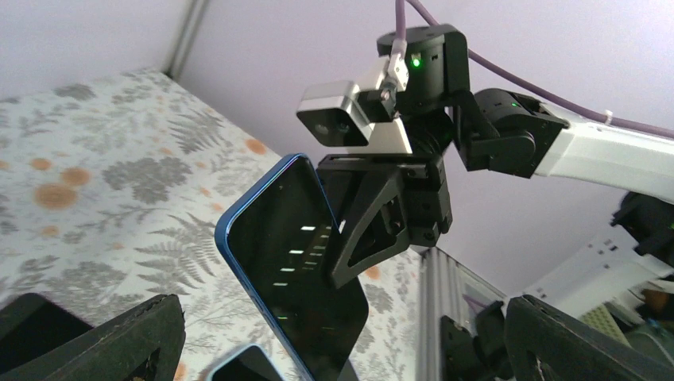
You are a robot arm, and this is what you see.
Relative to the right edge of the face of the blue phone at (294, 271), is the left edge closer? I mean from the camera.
yes

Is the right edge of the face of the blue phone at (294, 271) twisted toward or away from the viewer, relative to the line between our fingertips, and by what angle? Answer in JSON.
{"direction": "away", "degrees": 54}

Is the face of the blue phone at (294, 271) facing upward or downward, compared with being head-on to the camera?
down

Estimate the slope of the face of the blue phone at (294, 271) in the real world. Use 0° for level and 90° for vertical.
47°

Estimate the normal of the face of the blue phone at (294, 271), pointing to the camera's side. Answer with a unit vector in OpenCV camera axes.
[0.79, 0.08, -0.61]

